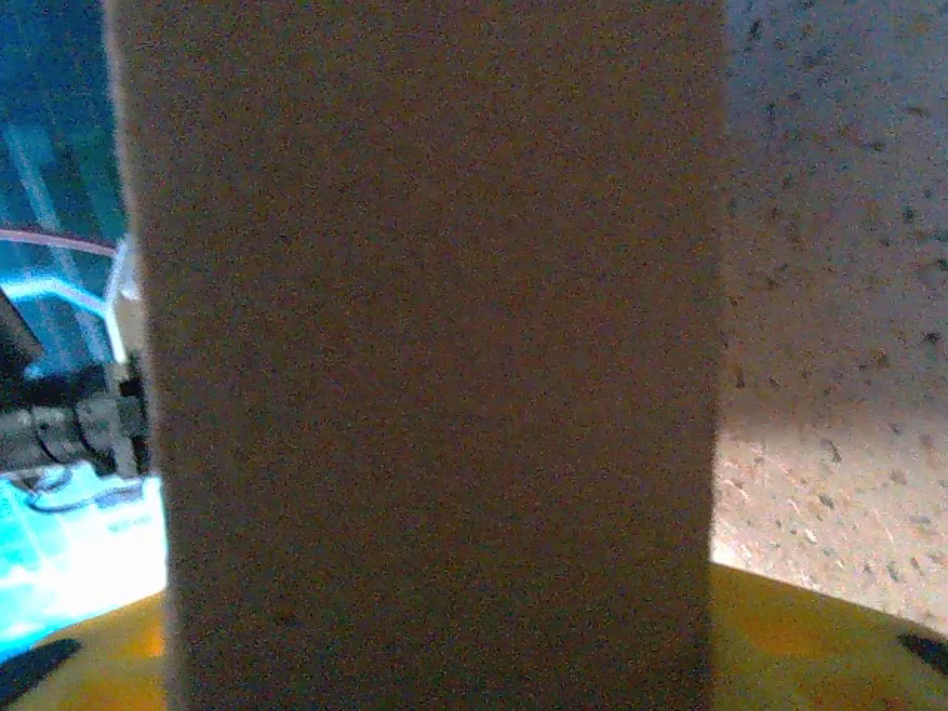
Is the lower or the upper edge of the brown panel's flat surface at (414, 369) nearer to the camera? the upper edge
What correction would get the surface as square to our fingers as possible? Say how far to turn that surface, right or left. turn it 8 deg left
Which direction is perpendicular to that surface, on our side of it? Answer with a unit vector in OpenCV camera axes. [0.12, 0.14, -0.98]
